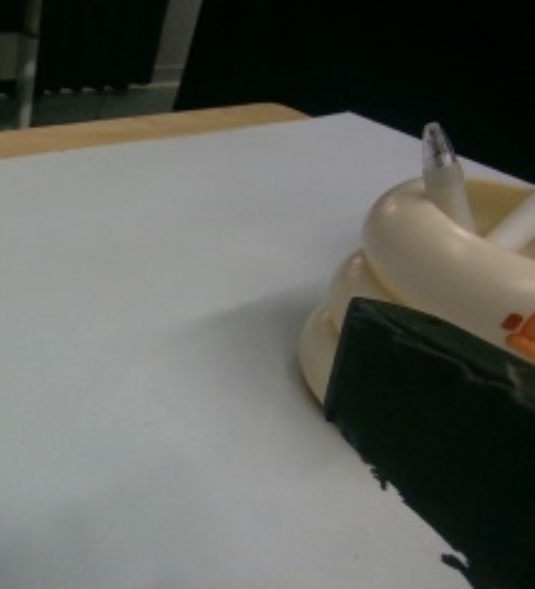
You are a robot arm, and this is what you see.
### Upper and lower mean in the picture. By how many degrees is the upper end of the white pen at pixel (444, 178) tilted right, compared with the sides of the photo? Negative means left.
-19

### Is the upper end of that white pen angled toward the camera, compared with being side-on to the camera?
yes

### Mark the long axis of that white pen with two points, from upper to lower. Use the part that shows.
(426, 124) and (462, 231)

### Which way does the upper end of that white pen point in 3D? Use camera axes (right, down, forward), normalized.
(-0.32, -0.91, -0.28)

